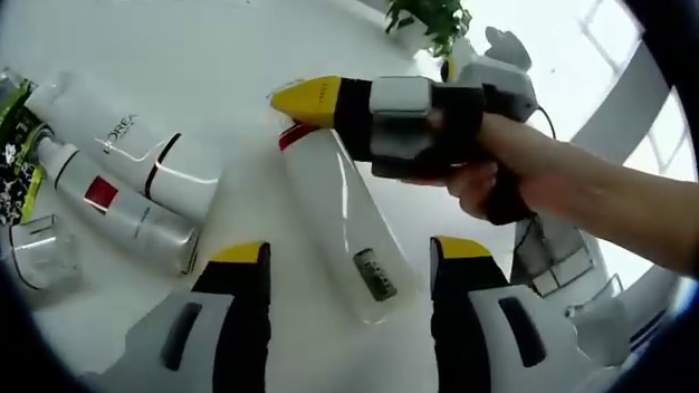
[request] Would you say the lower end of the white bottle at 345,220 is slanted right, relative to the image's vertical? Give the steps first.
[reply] Ends: lower 395,313; upper 300,122
Result: Yes
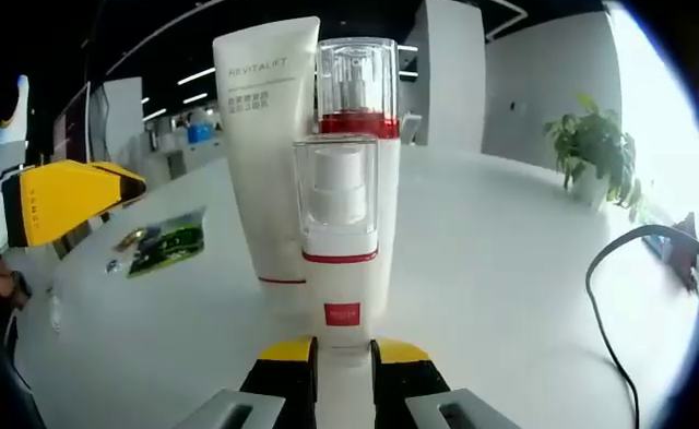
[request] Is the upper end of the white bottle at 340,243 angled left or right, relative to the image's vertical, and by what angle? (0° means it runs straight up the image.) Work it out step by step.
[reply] Ends: upper 339,134; lower 341,351
Result: 0°
